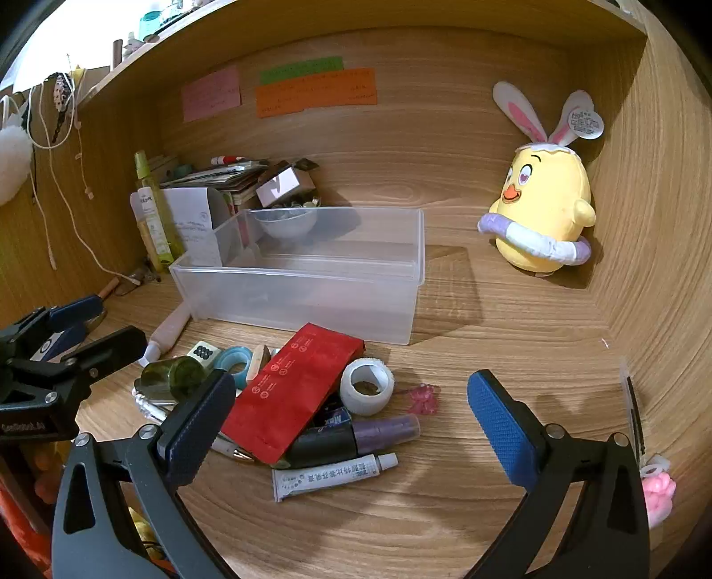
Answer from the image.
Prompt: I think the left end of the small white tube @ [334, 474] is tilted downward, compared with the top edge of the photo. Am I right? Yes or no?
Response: yes

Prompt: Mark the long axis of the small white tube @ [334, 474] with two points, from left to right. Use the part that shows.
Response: [271, 485] and [396, 458]

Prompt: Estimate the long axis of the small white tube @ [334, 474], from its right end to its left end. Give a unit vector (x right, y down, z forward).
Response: (-0.96, 0.25, -0.11)

